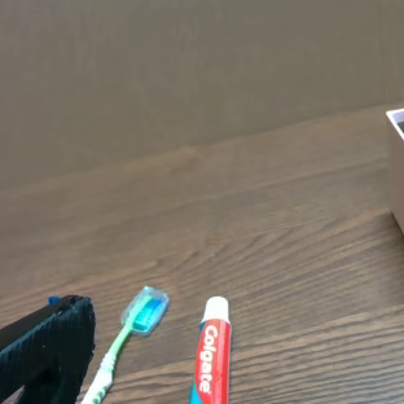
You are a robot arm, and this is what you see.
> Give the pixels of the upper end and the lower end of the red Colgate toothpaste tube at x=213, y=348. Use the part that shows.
x=218, y=297 and x=208, y=403
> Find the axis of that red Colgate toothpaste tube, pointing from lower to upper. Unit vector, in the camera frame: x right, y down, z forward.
x=0.11, y=-0.64, z=0.76
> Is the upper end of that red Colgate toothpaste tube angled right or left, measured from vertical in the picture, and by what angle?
Right by 6°.
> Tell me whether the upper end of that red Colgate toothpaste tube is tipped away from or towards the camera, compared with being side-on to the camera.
Away.
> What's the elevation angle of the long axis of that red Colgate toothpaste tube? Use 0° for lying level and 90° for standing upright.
6°.
